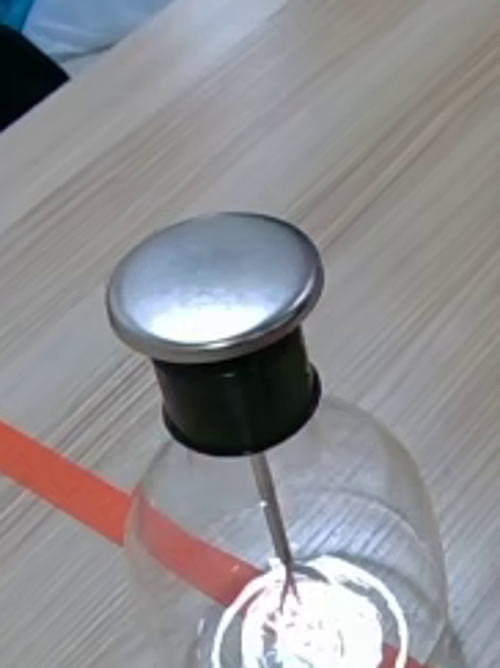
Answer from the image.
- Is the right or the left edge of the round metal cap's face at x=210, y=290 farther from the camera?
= left
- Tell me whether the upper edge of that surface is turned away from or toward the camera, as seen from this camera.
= away
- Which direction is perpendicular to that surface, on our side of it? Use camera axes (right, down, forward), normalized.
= [-0.19, -0.73, -0.66]
